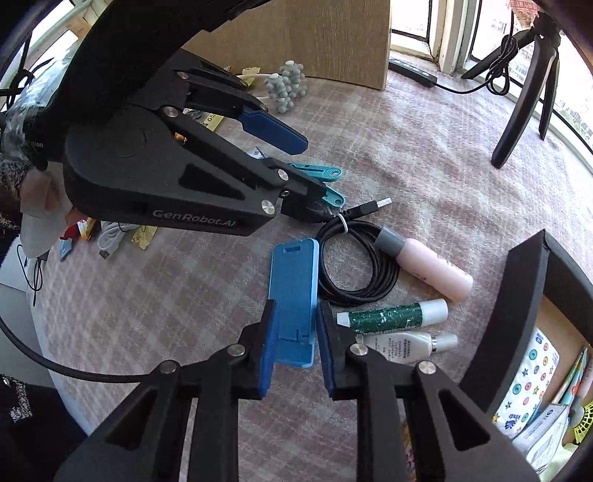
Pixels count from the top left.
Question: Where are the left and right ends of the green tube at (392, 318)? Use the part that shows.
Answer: (337, 324) and (447, 309)

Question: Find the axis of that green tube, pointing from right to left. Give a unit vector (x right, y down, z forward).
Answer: [-0.98, 0.10, 0.16]

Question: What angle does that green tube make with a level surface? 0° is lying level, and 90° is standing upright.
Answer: 0°

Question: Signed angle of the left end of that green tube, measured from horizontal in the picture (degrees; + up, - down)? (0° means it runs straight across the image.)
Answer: -8

